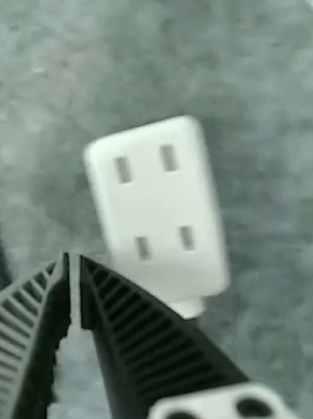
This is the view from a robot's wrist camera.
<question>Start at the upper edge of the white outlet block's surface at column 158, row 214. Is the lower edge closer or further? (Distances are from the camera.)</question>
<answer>further</answer>
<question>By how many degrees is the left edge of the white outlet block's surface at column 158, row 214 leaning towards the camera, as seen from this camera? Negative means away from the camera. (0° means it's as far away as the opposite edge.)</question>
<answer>-1</answer>
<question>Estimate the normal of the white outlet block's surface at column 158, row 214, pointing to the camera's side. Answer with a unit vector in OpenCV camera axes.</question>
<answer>x=-0.02, y=0.19, z=-0.98</answer>
